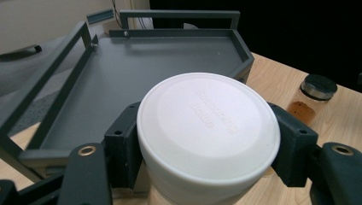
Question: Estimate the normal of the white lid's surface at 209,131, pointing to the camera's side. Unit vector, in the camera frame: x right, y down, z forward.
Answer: x=0.06, y=-0.69, z=-0.72

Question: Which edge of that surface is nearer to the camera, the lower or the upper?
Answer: the lower edge

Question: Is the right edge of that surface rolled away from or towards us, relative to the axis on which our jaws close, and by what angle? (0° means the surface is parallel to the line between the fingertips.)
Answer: away from us by 3°

